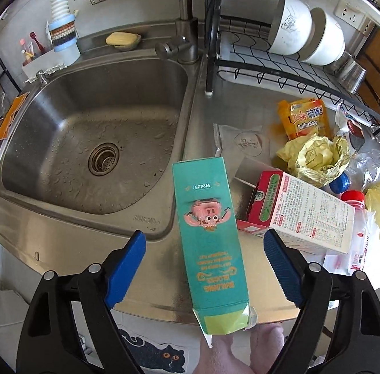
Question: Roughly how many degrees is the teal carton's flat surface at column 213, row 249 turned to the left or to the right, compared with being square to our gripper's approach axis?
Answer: 0°

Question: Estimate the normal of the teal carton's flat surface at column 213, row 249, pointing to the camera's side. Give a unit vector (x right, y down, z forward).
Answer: x=-0.06, y=-0.32, z=-0.95

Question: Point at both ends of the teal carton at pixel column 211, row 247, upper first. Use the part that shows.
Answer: column 196, row 159 and column 226, row 334

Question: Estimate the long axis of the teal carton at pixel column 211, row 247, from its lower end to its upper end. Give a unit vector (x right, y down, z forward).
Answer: x=-0.13, y=-0.94, z=0.33

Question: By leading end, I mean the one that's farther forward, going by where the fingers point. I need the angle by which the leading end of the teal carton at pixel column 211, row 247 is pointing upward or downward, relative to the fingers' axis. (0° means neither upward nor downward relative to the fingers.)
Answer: 56° up

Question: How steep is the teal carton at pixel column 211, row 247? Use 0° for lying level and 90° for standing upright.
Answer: 1°

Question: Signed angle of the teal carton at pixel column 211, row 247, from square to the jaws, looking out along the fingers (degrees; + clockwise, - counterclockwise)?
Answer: -11

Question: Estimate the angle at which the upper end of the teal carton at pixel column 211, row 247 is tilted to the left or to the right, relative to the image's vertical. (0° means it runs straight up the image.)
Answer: 10° left

